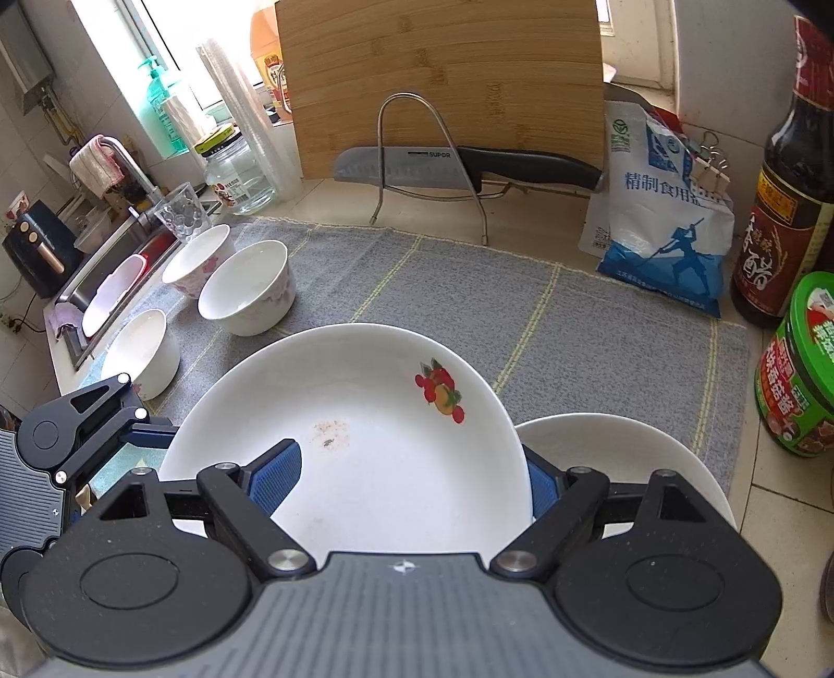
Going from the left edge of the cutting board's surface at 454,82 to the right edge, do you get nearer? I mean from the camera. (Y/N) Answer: Y
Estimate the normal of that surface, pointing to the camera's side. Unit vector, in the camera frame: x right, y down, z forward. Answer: (-0.51, 0.53, -0.68)
